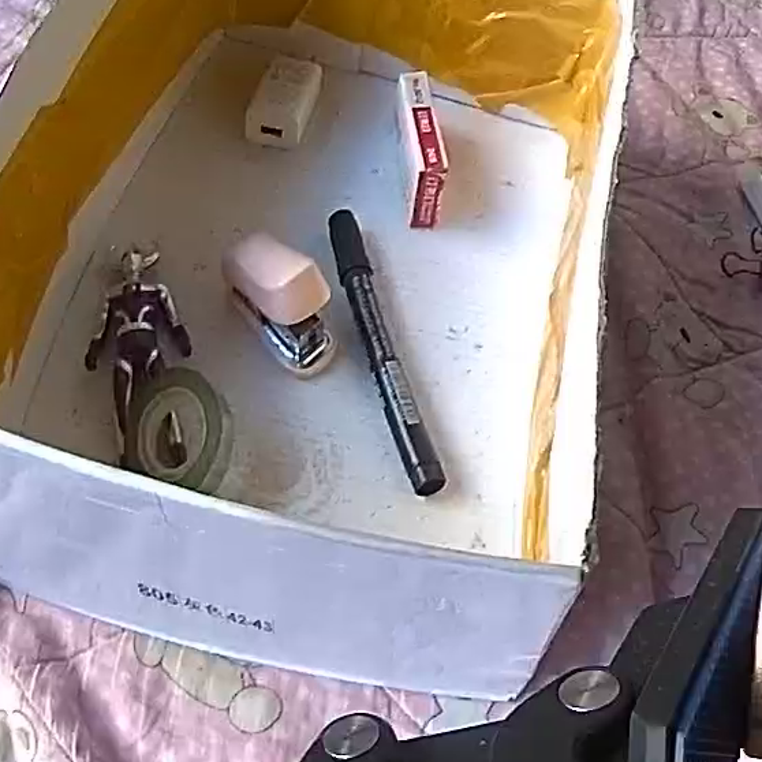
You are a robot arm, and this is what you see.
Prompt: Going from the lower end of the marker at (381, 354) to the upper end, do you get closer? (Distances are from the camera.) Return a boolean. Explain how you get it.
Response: Ends: upper (340, 210); lower (433, 494)
Axis, lower to upper (right, down, forward): [-0.30, -0.82, 0.48]
Result: False

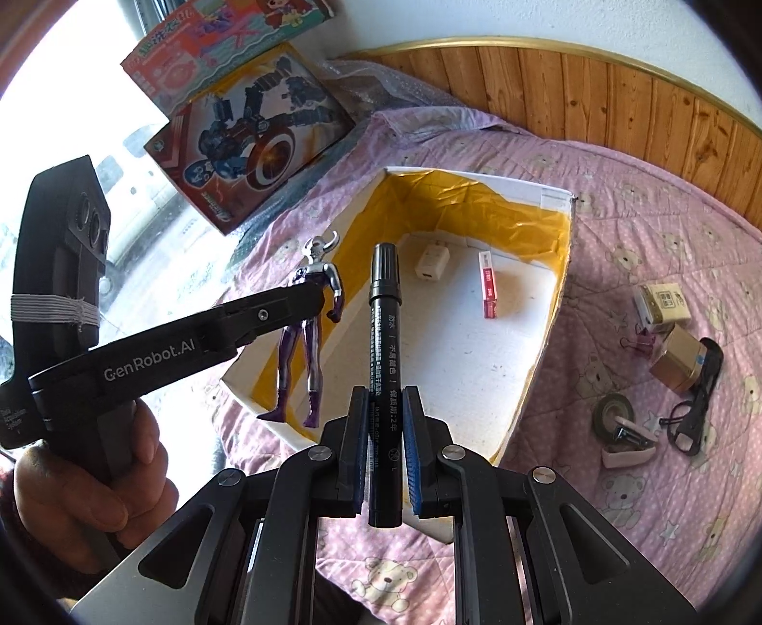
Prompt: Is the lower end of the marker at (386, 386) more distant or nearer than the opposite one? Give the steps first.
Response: Ends: lower (385, 528); upper (386, 243)
Axis, upper to lower (right, down, forward): [-0.01, 0.88, -0.47]
Result: Nearer

